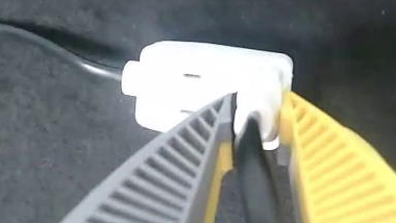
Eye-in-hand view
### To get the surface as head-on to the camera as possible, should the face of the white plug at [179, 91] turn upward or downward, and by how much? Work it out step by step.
Normal (right, down, forward): x=-0.45, y=0.16, z=-0.88
Result: turn it 8 degrees up

